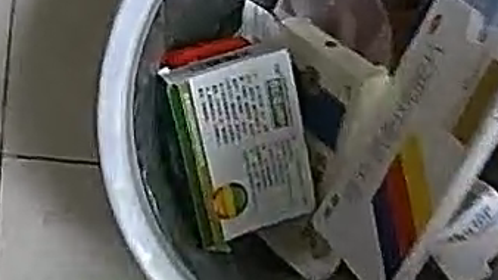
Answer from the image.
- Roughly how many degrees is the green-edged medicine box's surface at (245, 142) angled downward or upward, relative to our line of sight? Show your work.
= Normal (right, down, forward): [0.16, 0.17, -0.97]
Result: 10 degrees downward
